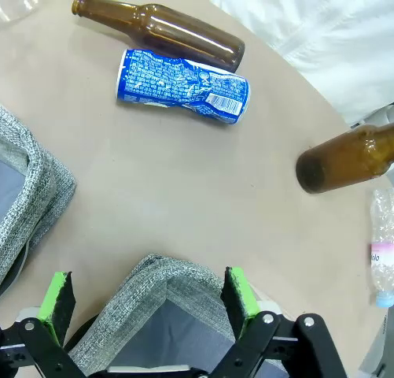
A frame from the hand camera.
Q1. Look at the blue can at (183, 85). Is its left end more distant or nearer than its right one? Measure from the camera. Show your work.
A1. Ends: left (119, 71); right (246, 103)
Axis, right to left (right, down, forward): (-0.93, -0.18, -0.31)
Result: nearer

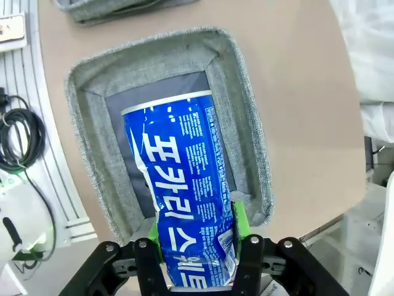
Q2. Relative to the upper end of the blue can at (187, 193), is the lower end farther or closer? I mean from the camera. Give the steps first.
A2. Ends: lower (208, 288); upper (168, 97)
Axis, upper to lower (right, down, forward): (0.17, 0.96, 0.23)
Result: farther

